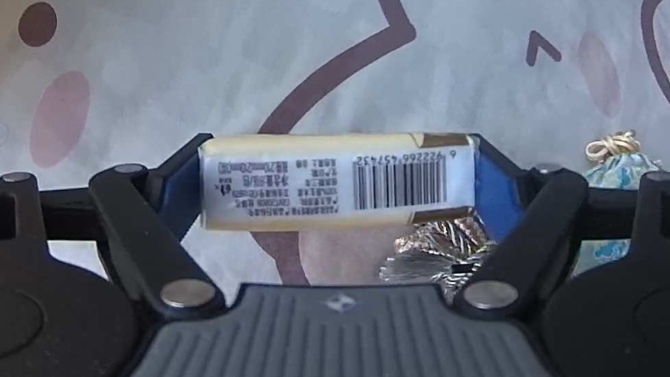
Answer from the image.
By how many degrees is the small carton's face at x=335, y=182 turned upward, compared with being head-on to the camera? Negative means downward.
-8
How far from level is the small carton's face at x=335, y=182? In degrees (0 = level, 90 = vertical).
9 deg
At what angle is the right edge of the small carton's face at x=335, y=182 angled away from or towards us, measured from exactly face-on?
5 deg away
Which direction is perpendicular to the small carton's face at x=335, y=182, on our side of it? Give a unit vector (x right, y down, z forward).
(0.09, 0.15, -0.98)
